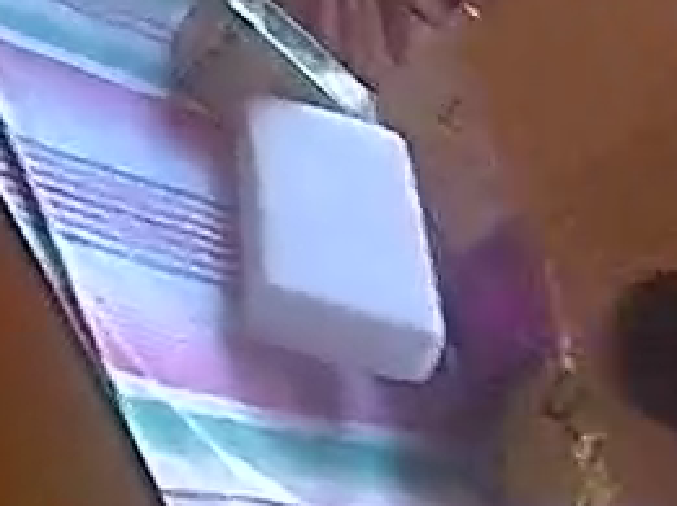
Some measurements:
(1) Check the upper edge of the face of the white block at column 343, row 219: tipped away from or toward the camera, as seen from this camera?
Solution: Away.
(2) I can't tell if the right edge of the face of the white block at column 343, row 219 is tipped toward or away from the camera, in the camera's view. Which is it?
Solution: Away.
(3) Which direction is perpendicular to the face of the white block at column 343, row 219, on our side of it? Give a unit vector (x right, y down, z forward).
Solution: [0.39, -0.74, -0.55]
